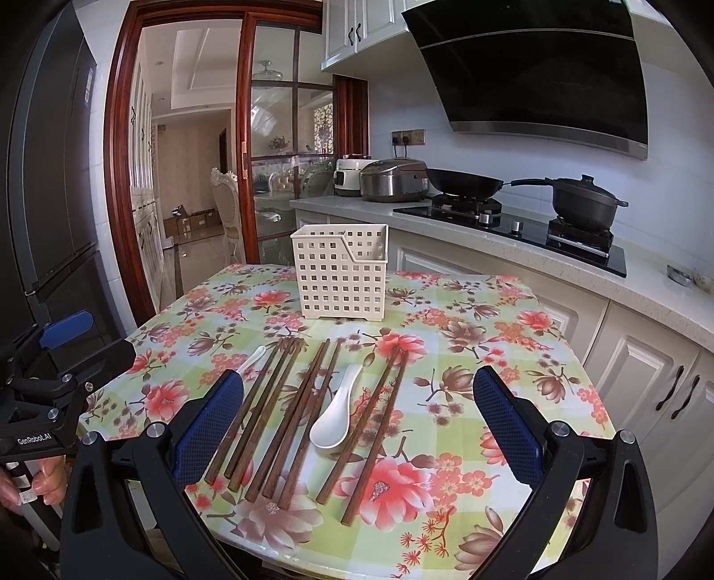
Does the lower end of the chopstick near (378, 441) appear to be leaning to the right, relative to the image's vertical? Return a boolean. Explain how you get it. Ends: lower (345, 525); upper (406, 353)
Result: False
